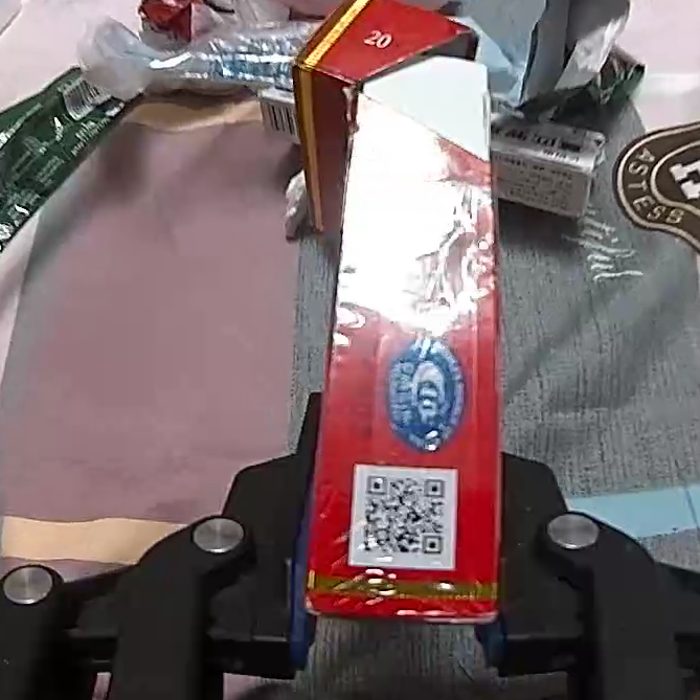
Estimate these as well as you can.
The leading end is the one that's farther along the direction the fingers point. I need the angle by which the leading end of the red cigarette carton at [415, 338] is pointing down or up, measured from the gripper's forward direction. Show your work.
Ends: upper [422, 55]; lower [406, 619]
Axis, lower to upper (right, down, forward): x=0.07, y=-0.93, z=0.36
Fingers: x=0.07, y=-0.40, z=0.91
Result: 45 degrees up

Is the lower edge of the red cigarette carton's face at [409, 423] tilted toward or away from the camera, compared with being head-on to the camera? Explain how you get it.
Normal (right, down, forward): x=-0.03, y=-0.35, z=-0.94
Result: toward the camera

